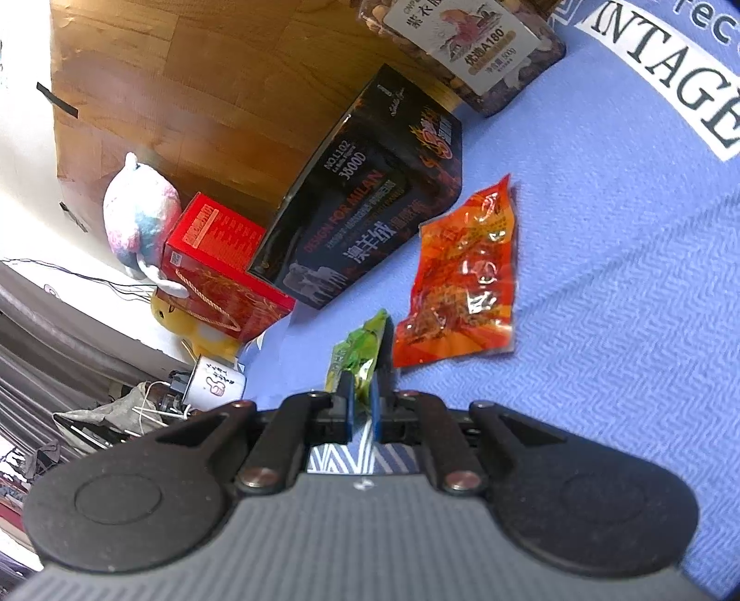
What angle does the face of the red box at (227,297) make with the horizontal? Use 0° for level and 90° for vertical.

89°

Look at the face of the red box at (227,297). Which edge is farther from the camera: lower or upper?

Lower

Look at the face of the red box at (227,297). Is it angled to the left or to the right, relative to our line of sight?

Left

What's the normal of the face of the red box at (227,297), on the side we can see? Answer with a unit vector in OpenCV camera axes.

[-0.16, 0.81, -0.56]

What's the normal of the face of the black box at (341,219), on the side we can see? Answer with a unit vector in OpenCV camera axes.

[-0.20, 0.80, -0.56]

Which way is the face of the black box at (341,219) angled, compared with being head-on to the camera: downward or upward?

Down

